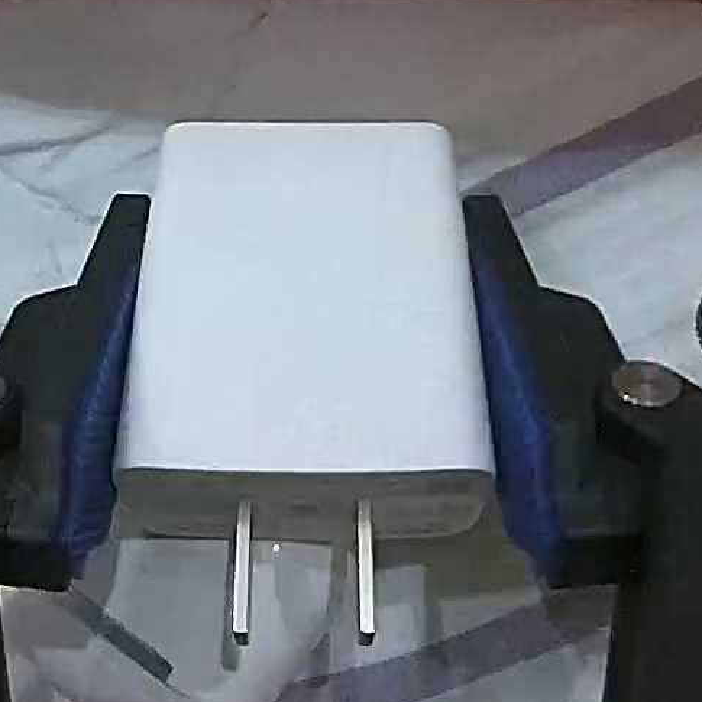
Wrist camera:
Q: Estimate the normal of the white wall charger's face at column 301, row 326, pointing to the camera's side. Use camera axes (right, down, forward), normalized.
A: (0.06, -0.50, -0.86)
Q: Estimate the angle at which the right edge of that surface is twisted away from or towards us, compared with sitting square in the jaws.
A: Away from us by 1°
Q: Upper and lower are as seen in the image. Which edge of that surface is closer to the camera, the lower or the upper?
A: The lower edge
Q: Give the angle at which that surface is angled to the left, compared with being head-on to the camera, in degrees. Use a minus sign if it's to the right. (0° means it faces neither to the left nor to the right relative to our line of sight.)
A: -1
